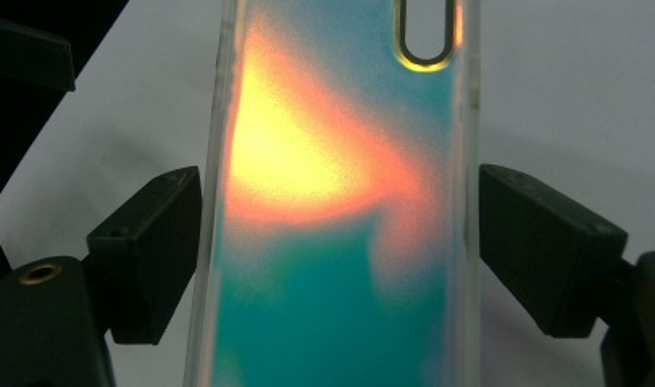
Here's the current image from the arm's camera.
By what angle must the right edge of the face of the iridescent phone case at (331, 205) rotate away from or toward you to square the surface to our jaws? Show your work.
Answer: Normal (right, down, forward): x=0.05, y=-0.11, z=-0.99
Line between the fingertips: x=1.00, y=0.01, z=0.05
Result: 0 degrees.
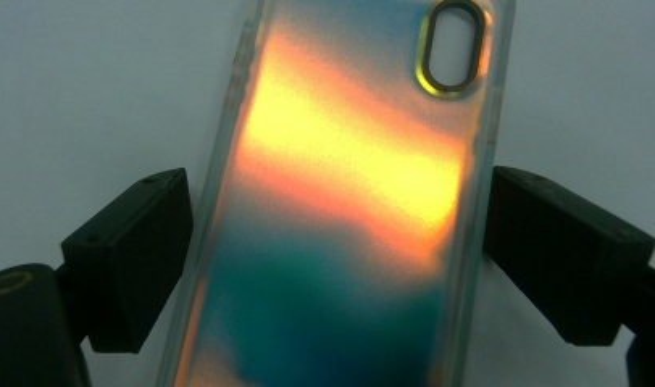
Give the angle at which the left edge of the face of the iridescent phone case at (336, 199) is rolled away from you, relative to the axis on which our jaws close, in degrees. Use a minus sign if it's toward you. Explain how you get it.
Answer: Normal (right, down, forward): x=0.08, y=-0.26, z=-0.96
Line between the fingertips: x=1.00, y=0.01, z=0.05
Result: -2
